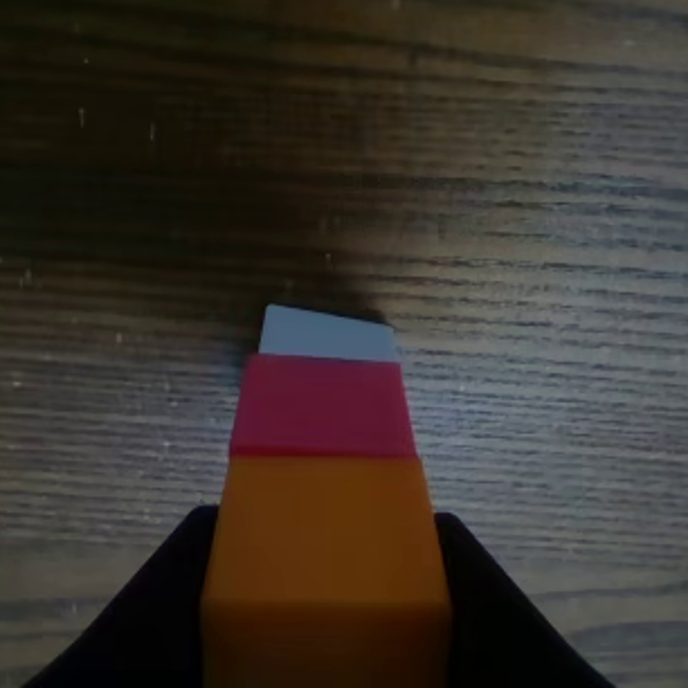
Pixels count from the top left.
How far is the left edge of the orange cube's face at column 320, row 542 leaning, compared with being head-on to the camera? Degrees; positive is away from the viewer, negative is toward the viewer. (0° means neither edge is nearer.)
-3
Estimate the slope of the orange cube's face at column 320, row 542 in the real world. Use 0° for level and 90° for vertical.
85°
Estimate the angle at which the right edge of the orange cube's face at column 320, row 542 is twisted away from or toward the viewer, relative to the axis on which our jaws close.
3° away
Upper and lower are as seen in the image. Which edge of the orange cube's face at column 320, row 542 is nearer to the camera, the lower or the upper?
lower
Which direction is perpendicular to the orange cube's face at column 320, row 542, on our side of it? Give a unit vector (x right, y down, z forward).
x=0.05, y=-0.86, z=-0.50
